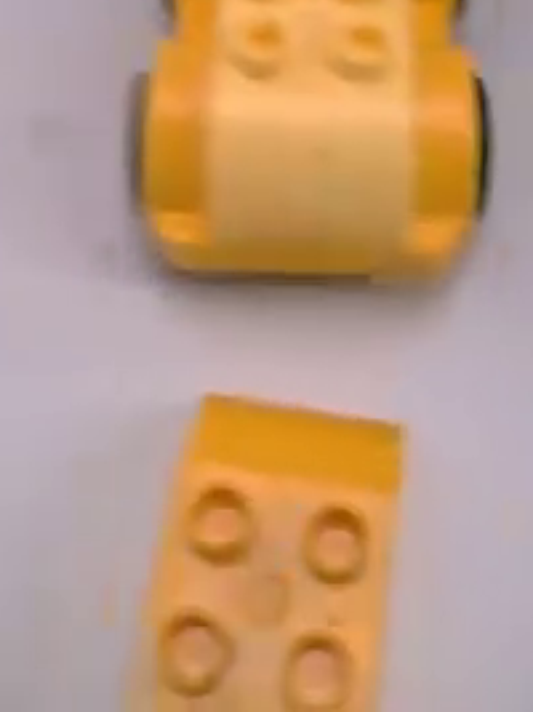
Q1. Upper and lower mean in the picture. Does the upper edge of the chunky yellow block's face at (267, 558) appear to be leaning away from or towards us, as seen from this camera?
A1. Away from us.

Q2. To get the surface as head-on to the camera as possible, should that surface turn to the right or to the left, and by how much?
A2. Turn it to the right by 2 deg.

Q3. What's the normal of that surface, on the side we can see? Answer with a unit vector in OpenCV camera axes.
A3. (-0.03, -0.39, -0.92)

